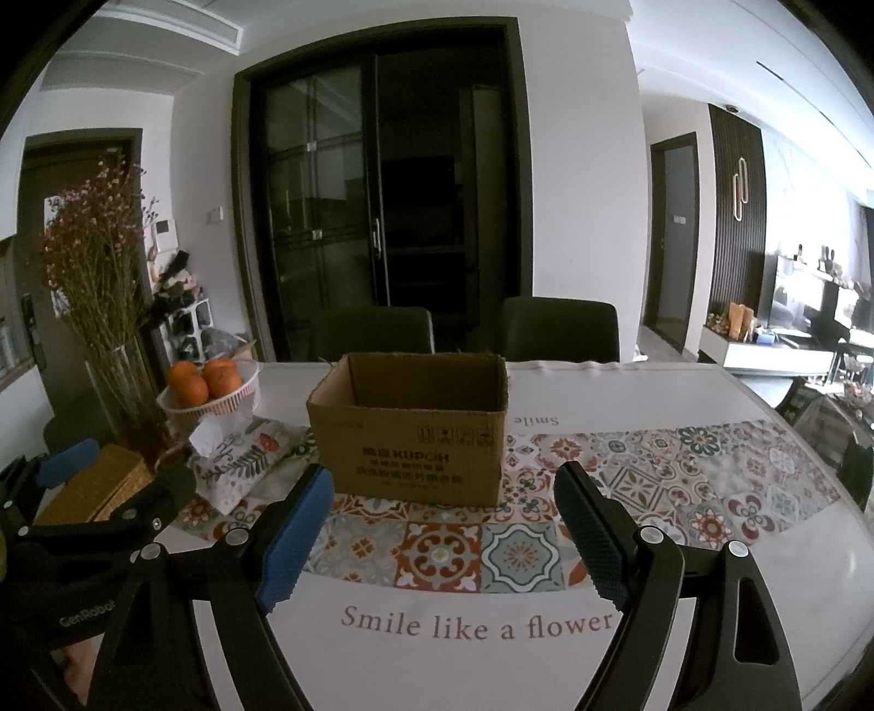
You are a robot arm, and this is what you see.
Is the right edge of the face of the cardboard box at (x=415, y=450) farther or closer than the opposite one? closer
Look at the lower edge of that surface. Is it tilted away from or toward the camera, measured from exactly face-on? away
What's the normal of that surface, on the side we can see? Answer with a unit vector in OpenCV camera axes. (-0.15, 0.40, -0.90)
